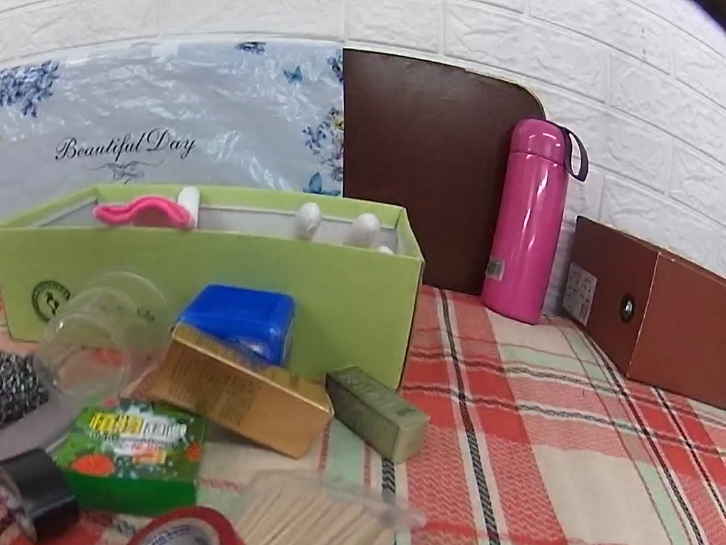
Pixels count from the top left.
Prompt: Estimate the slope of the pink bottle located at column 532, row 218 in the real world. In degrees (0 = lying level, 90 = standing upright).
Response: 75 degrees

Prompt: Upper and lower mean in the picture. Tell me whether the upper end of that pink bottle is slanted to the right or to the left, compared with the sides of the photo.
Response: to the right

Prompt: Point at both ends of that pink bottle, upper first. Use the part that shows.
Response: column 552, row 121 and column 503, row 316

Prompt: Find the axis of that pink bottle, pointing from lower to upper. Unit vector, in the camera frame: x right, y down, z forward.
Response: [0.30, -0.95, -0.05]

